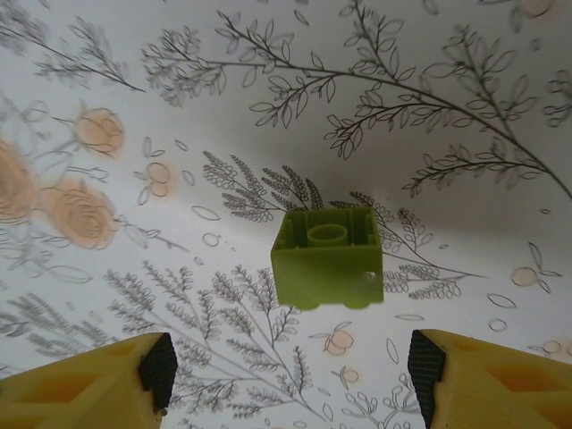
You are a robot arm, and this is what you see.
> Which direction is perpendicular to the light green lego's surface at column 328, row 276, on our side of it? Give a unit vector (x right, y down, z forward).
(-0.16, 0.40, -0.90)
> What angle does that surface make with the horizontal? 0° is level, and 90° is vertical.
2 degrees
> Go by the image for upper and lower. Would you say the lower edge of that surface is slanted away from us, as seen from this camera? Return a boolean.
True
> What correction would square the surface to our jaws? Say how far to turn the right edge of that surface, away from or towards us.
Turn it away from us by 9 degrees
